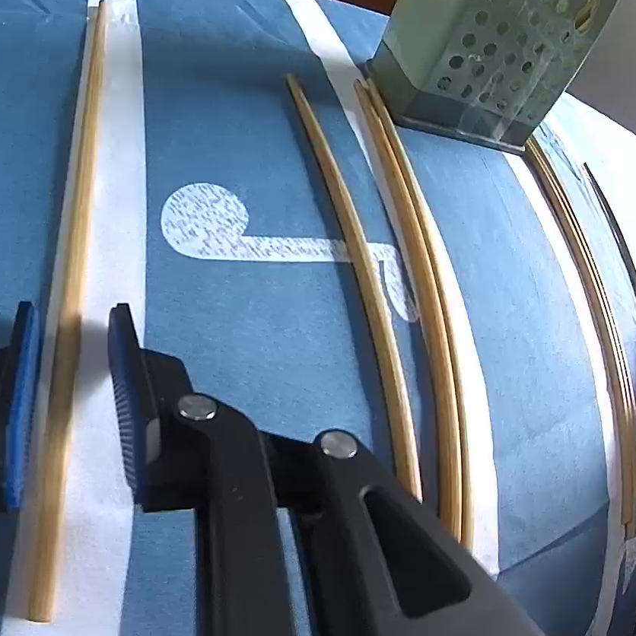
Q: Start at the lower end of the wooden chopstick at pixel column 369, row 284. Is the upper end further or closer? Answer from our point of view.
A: further
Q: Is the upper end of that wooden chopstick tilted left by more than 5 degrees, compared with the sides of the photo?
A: yep
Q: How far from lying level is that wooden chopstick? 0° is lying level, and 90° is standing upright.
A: 0 degrees
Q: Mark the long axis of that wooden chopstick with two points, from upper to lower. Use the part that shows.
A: column 287, row 75 and column 410, row 502
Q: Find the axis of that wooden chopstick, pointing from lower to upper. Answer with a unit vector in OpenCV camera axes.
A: x=-0.22, y=-0.90, z=0.37
